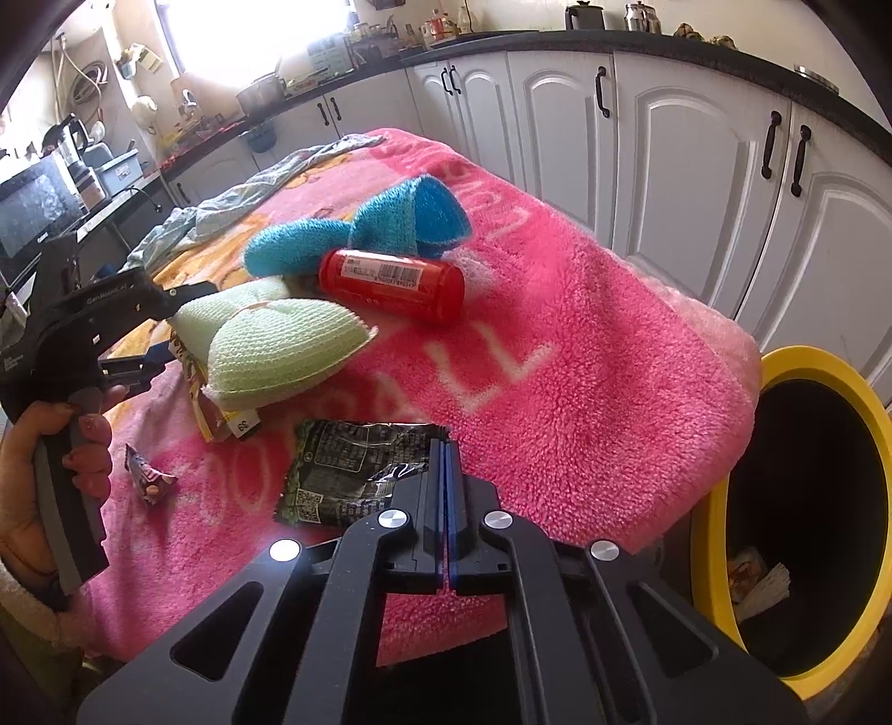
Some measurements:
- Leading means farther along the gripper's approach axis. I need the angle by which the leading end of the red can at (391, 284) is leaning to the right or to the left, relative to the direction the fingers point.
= 63 degrees left
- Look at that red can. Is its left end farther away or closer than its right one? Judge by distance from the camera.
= farther away
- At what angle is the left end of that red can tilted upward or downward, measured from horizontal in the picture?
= 9 degrees up
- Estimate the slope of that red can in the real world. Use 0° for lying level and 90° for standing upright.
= 2 degrees
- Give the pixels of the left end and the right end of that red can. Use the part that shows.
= (318, 273) and (464, 297)
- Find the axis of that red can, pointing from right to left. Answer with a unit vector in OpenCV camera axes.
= [-0.89, -0.25, 0.39]
